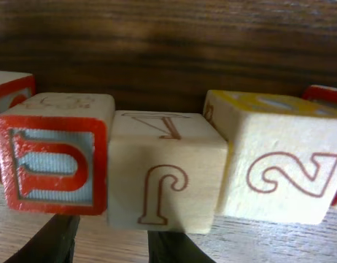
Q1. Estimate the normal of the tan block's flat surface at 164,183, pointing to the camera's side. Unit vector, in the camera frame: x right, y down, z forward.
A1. [0.17, 0.31, -0.94]

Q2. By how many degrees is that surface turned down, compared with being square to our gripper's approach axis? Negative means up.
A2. -7

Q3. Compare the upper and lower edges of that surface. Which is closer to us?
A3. the upper edge

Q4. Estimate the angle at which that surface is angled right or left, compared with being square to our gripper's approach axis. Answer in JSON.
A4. {"direction": "left", "degrees": 3}

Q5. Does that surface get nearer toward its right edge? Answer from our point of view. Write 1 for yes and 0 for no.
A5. 0

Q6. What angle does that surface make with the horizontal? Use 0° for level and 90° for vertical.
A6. 2 degrees

